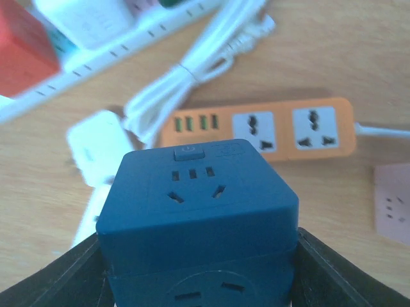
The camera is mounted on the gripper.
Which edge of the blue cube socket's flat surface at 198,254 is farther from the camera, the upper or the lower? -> Lower
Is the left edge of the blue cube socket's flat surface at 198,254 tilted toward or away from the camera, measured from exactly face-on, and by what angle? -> Toward by 9 degrees
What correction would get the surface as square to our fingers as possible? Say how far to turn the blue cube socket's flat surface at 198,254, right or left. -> Turn it left by 8 degrees
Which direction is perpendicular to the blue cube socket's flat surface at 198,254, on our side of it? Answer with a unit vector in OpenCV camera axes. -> (0.13, 0.32, -0.94)
